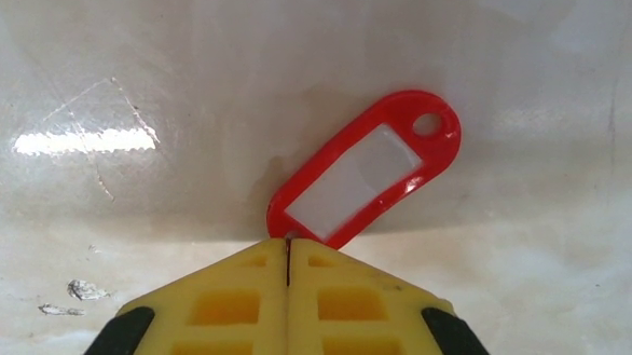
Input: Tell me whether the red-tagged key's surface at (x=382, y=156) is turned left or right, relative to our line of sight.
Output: right
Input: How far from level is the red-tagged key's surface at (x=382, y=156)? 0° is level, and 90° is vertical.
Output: 1°
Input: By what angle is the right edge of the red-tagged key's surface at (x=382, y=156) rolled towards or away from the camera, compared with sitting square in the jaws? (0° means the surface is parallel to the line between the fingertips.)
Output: away by 3°
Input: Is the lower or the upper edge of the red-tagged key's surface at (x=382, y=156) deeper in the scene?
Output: lower
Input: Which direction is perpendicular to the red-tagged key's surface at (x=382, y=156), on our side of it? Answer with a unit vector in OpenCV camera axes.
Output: x=0.12, y=0.56, z=-0.82
